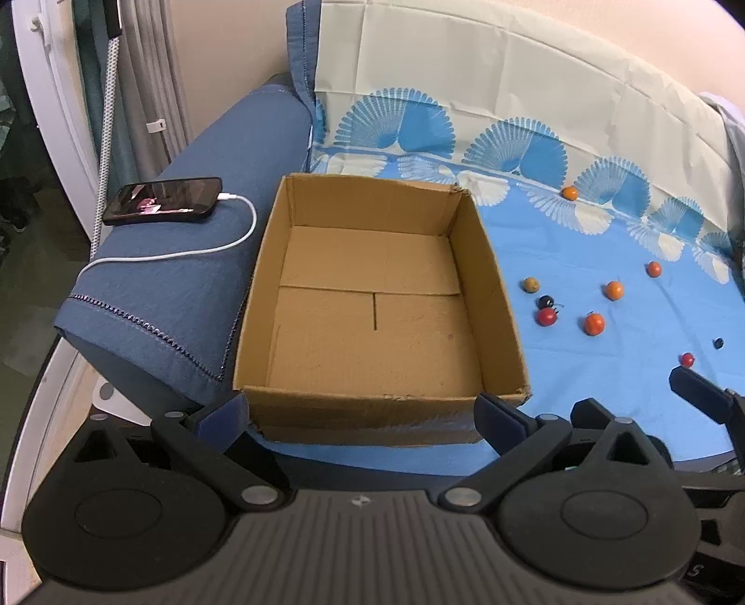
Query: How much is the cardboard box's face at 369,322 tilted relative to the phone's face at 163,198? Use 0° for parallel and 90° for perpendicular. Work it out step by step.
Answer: Normal (right, down, forward): (0.10, -0.59, -0.80)
Other normal: (0.15, -0.57, -0.81)
Result: 3 deg
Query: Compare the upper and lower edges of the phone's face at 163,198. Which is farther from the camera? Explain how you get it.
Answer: Normal (right, down, forward): (0.15, -0.57, -0.81)
Result: upper
